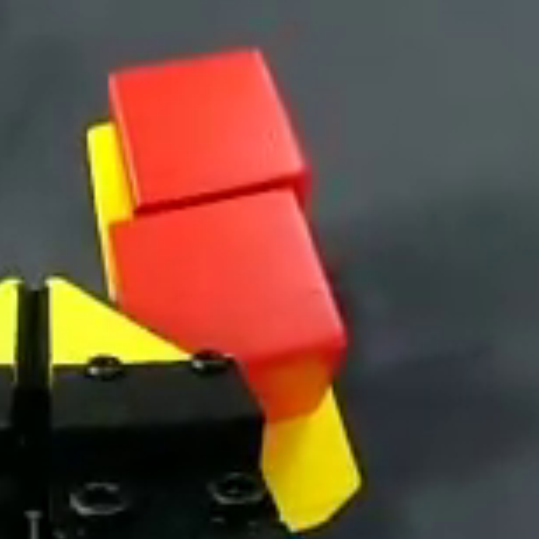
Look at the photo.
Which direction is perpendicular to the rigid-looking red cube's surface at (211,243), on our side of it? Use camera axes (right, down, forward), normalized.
x=-0.01, y=-0.65, z=-0.76
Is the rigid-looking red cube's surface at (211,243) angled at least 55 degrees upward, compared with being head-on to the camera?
No.
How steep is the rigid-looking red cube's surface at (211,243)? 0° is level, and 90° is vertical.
12 degrees.
